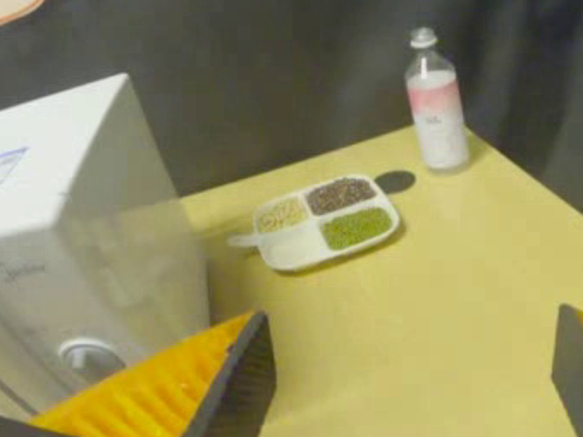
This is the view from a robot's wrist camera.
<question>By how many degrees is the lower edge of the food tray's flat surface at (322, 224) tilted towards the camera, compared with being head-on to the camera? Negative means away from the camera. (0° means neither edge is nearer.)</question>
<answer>49</answer>
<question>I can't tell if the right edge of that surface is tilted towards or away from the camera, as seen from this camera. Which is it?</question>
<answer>towards the camera</answer>
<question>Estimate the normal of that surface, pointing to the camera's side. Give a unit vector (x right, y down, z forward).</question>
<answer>x=-0.33, y=-0.73, z=-0.60</answer>
